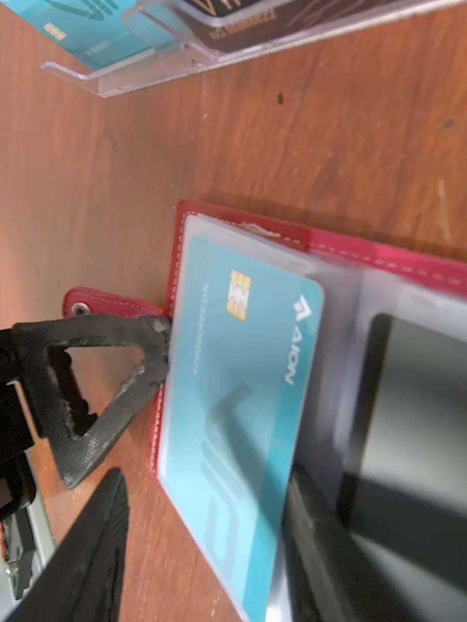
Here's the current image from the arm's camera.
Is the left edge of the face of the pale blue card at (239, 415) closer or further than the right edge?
further
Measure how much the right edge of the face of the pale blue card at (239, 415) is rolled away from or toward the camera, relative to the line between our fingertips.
toward by 57 deg
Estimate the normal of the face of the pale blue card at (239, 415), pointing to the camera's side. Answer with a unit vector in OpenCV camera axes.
(-0.79, 0.07, -0.60)
